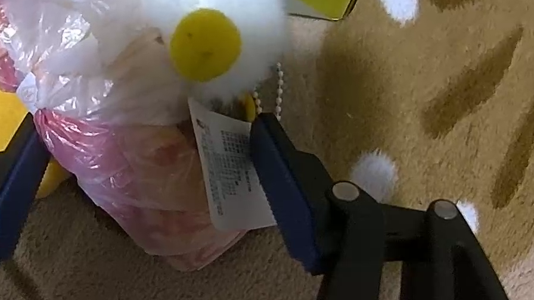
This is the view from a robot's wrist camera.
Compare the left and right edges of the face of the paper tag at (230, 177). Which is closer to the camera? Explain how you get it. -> Normal (right, down, forward): x=0.78, y=0.00, z=-0.63
Result: The left edge
